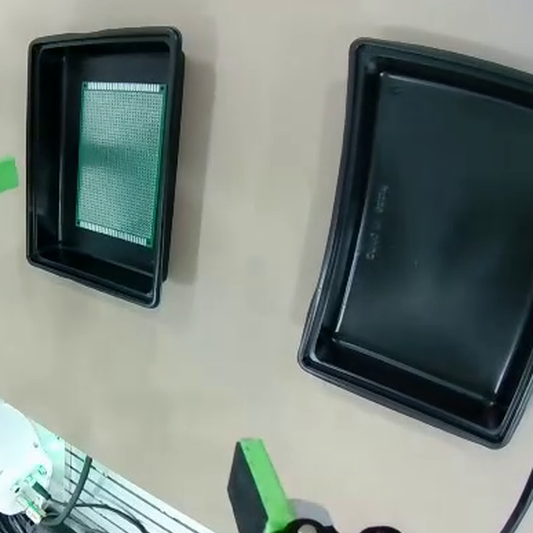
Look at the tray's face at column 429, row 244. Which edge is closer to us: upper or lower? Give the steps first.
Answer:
Normal (right, down, forward): x=-0.37, y=0.20, z=-0.91
Result: upper
